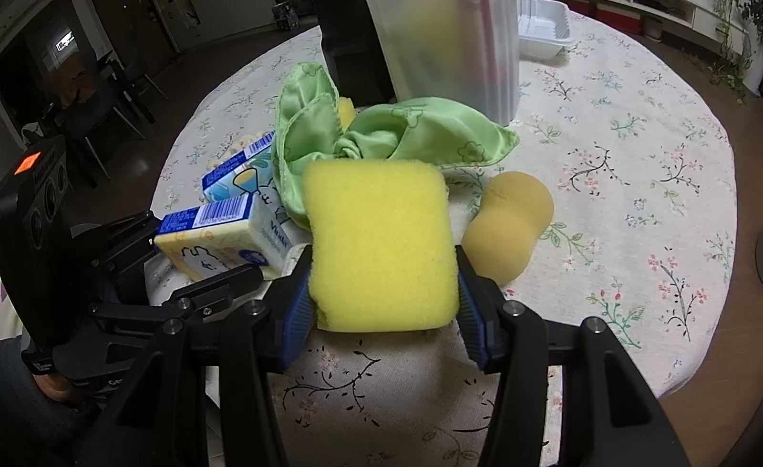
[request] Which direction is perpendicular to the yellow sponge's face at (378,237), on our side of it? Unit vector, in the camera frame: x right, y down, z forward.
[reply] (0.06, -0.29, -0.95)
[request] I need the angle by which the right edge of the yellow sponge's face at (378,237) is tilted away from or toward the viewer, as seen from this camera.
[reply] 3° away
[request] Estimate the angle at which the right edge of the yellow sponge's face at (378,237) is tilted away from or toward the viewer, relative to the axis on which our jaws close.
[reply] 3° away
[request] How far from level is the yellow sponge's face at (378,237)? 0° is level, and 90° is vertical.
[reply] 22°
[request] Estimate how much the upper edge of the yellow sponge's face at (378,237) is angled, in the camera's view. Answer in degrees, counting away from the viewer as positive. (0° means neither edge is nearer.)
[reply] 16
